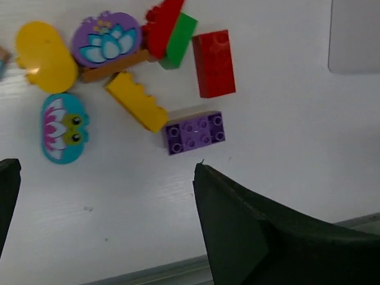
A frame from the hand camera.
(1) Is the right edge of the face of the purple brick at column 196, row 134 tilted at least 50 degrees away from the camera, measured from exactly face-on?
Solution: No.
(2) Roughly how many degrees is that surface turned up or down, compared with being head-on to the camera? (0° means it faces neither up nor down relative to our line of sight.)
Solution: Down by 7 degrees.
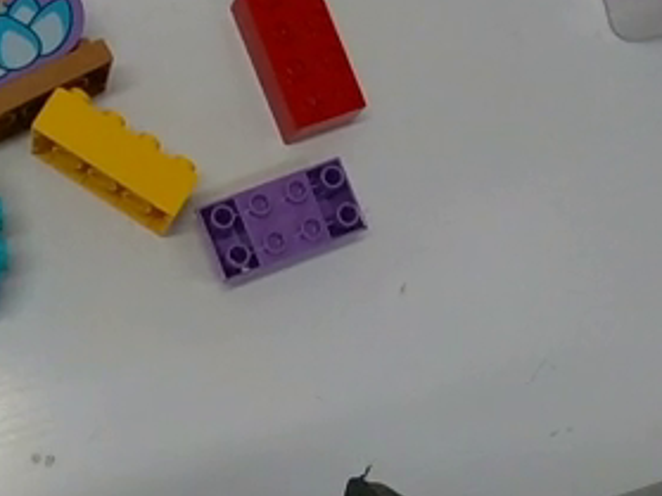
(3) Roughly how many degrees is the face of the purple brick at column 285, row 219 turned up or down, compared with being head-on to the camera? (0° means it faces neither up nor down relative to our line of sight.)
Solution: Up by 16 degrees.
